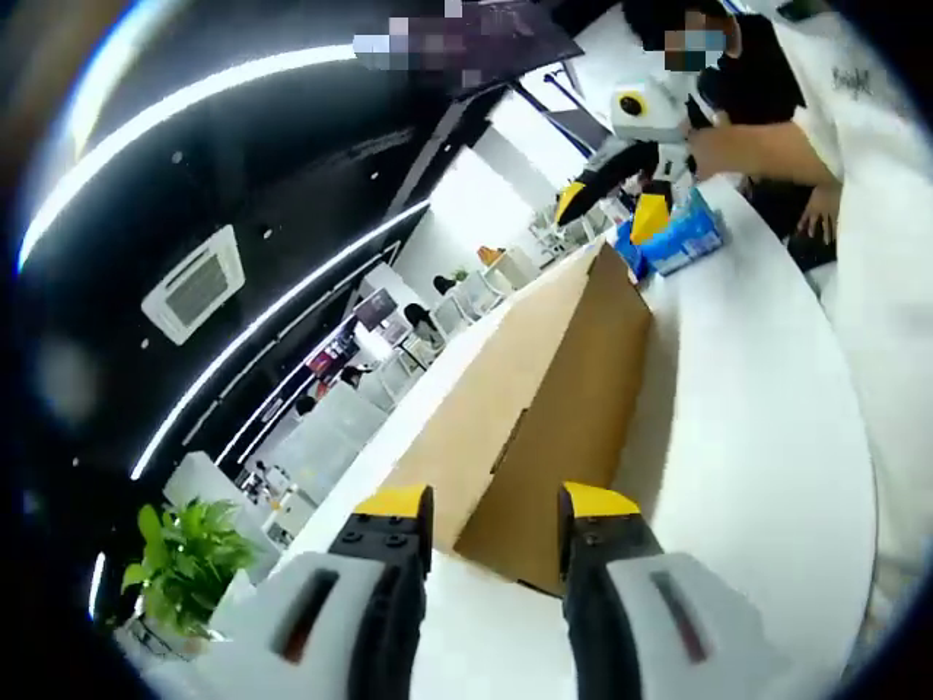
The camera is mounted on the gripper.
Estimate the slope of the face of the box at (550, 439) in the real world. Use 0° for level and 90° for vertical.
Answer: 87 degrees
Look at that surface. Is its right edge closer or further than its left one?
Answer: further
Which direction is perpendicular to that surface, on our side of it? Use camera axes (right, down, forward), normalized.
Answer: x=0.54, y=-0.27, z=-0.80
